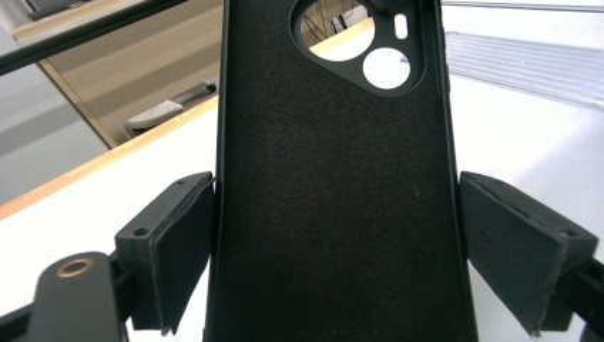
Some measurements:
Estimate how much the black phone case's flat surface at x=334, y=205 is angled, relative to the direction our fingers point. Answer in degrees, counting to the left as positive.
1

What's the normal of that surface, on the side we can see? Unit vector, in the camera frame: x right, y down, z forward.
(-0.02, -0.16, -0.99)

